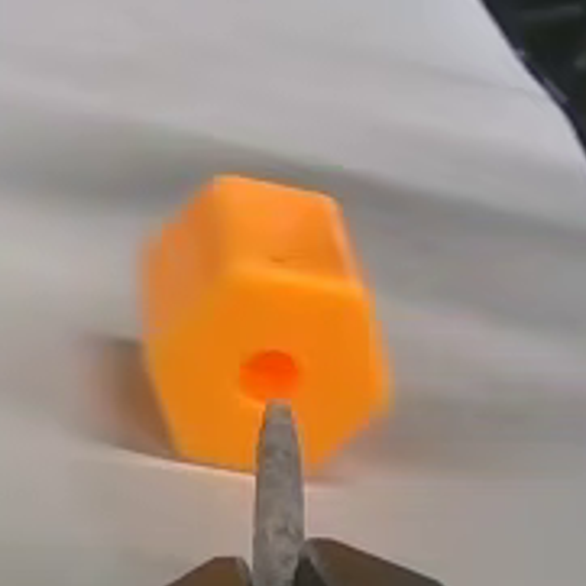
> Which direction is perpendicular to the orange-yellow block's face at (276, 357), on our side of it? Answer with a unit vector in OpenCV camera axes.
x=0.13, y=0.46, z=-0.88
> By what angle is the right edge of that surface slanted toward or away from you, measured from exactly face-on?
away by 8 degrees
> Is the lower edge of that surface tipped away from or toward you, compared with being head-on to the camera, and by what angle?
away by 30 degrees
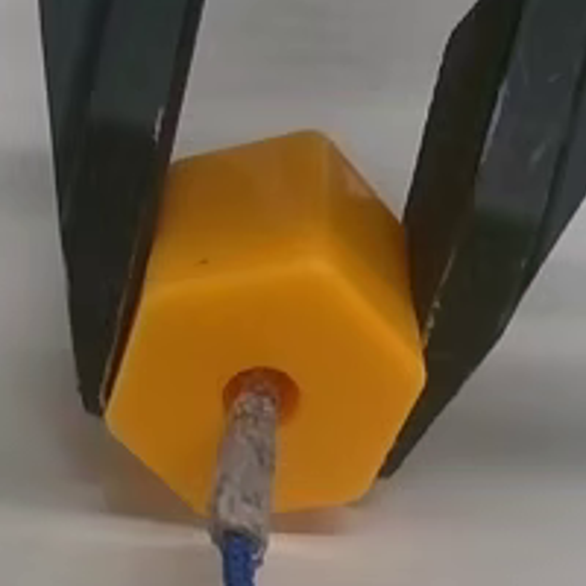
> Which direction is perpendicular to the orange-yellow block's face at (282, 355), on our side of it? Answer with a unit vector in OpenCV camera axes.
x=-0.04, y=0.55, z=-0.83
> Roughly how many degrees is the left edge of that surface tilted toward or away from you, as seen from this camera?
away by 3 degrees
